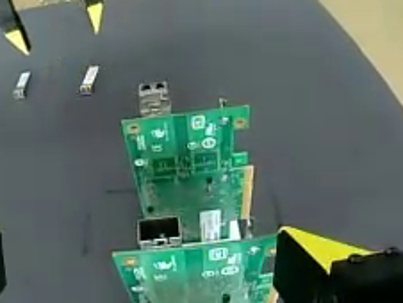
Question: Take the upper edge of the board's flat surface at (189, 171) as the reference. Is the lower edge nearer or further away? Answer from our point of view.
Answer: Further away.

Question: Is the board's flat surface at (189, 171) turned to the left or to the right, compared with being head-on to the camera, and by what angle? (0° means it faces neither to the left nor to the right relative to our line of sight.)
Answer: Right by 9°.

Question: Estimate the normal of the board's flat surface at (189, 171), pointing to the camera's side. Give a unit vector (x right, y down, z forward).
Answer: (0.13, 0.70, -0.71)

